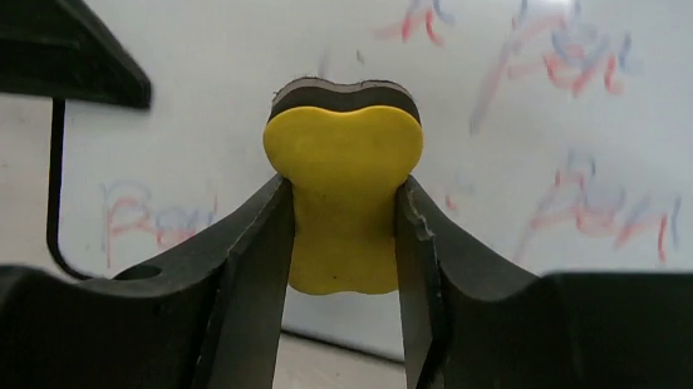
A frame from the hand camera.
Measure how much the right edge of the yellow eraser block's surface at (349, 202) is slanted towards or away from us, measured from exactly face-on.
1 deg away.
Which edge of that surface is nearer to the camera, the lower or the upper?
Upper.
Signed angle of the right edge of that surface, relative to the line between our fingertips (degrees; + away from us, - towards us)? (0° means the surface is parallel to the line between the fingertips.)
2
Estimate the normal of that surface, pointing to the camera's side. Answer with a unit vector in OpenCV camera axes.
(0.00, 0.63, -0.77)
